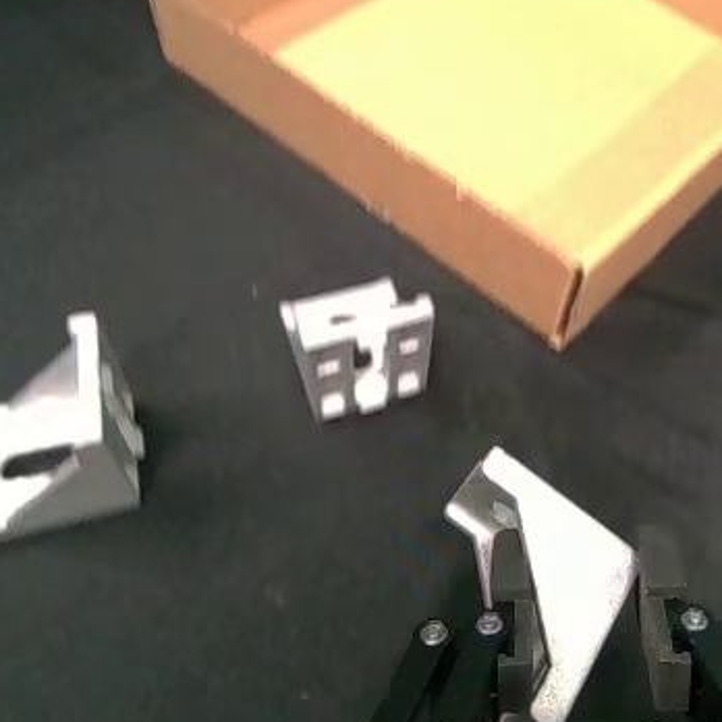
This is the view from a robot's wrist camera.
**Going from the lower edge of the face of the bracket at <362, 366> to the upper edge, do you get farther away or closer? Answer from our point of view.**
Closer

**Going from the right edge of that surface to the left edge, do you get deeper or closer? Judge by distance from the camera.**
Closer

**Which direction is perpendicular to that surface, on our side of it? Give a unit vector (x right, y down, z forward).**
(0.30, 0.81, -0.50)

